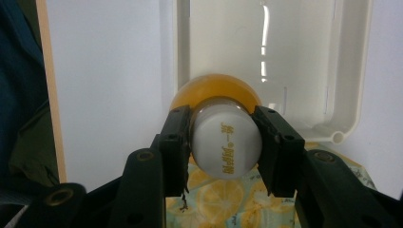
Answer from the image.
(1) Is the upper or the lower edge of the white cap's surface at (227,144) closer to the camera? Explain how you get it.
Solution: Normal (right, down, forward): [0.02, 0.18, -0.98]
Result: Upper
